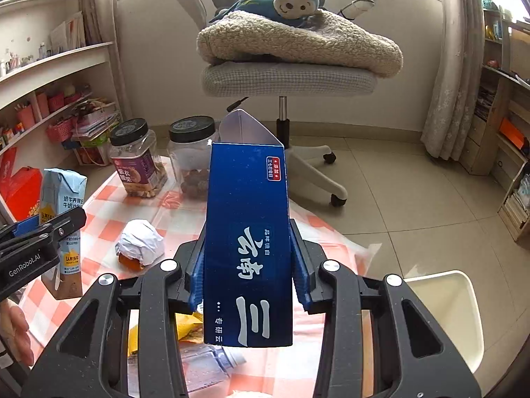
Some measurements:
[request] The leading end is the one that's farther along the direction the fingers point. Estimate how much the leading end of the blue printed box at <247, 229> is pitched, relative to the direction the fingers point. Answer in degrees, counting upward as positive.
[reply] 50
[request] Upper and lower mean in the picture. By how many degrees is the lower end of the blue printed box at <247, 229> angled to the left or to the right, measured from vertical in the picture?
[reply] right by 1 degree
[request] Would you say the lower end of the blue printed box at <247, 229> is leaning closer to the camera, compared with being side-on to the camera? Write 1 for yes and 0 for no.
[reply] 1
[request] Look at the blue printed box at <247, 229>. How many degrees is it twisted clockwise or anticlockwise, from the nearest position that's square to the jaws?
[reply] anticlockwise by 1 degree
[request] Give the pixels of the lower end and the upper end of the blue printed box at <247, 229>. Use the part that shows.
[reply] <249, 347> and <246, 109>
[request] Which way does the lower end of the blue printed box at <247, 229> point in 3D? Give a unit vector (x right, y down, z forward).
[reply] (0.04, 0.95, -0.31)
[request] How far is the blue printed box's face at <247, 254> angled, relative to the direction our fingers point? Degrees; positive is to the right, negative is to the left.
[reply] 6
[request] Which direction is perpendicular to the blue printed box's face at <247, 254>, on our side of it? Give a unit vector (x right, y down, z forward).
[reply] (0.14, -0.31, -0.94)
